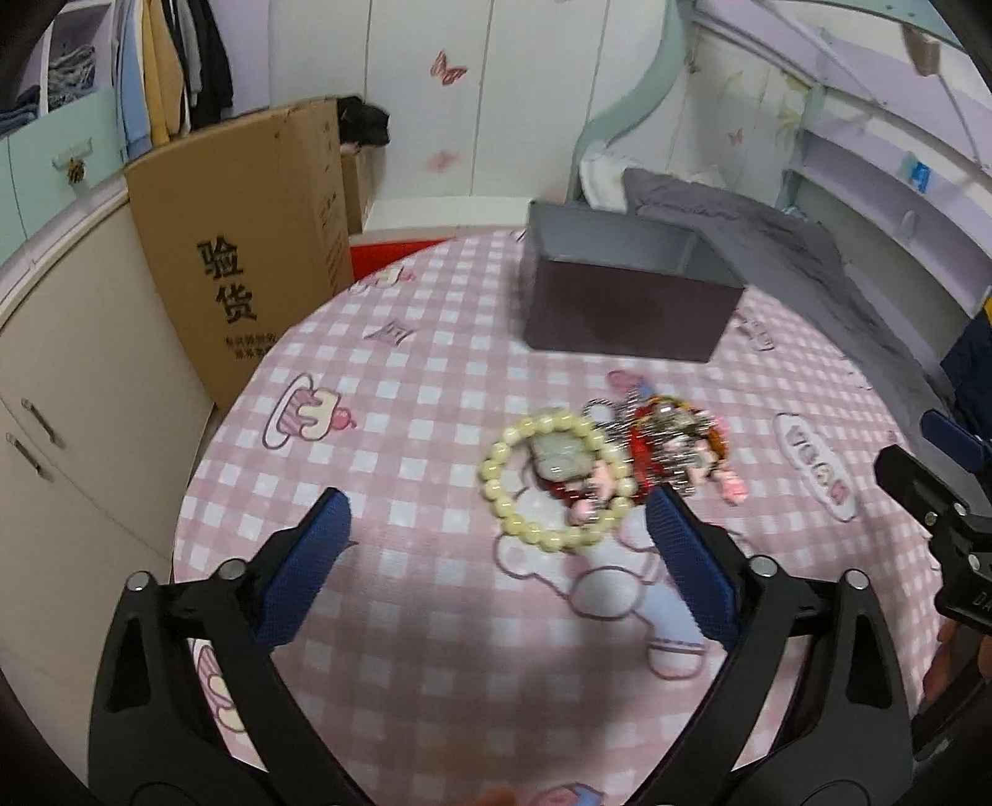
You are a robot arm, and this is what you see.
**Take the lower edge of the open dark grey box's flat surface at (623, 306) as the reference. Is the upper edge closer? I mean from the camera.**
yes

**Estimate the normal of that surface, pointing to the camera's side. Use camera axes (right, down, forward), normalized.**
x=0.00, y=0.76, z=-0.65

